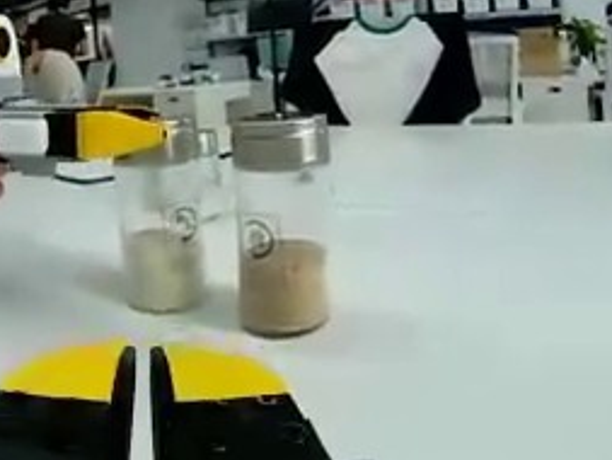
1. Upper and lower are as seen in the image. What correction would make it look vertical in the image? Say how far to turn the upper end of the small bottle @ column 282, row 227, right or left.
0°.
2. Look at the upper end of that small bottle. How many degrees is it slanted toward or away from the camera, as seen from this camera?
20° toward.
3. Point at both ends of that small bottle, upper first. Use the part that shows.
column 280, row 118 and column 279, row 335
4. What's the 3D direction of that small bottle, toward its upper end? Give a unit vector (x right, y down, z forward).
x=0.00, y=-0.94, z=-0.33
